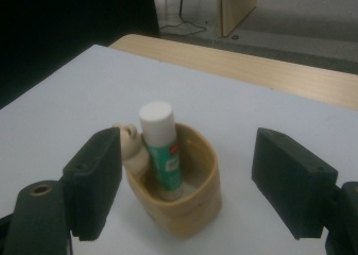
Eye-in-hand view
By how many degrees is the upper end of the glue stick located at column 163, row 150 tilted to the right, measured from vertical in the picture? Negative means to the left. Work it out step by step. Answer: Ends: upper column 153, row 102; lower column 174, row 199
Result: -12
